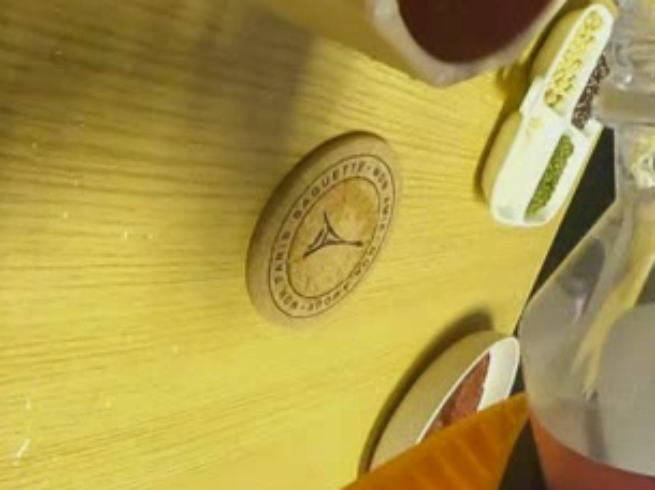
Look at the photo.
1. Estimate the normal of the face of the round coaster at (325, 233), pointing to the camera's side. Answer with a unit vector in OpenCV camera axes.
x=0.73, y=0.32, z=-0.61
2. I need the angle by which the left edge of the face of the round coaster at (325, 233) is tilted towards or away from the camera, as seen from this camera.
Towards by 50 deg
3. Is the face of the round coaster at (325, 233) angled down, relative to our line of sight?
Yep
